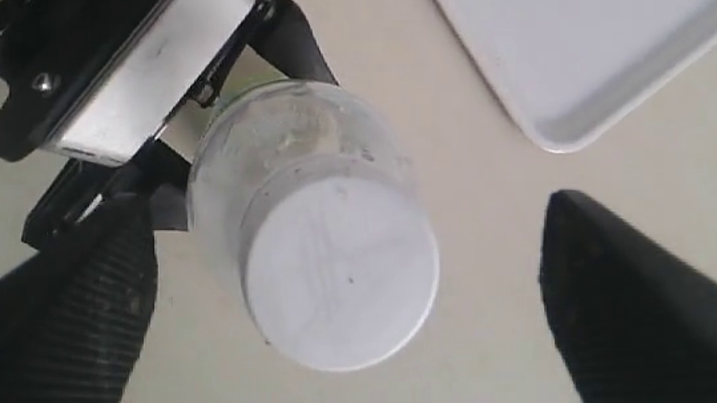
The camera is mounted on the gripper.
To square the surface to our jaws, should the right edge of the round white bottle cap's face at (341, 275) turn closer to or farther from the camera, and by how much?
Turn it 7° closer to the camera
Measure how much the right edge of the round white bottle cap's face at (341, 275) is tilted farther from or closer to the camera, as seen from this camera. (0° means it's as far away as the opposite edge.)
8° farther
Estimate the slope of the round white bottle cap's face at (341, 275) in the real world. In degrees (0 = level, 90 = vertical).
7°
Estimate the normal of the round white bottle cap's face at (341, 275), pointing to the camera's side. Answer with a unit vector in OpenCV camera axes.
x=0.16, y=0.06, z=-0.98
